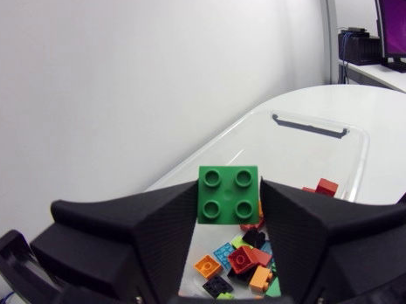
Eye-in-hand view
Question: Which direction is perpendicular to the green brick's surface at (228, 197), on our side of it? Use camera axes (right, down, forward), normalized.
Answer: (-0.11, -0.18, -0.98)

